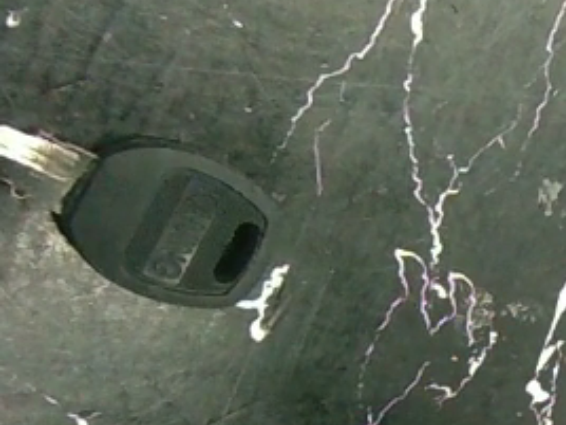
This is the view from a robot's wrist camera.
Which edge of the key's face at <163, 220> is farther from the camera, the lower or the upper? lower
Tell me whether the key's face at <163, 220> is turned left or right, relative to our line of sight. right
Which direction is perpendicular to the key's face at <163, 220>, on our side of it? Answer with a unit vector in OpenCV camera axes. [0.30, 0.30, -0.91]
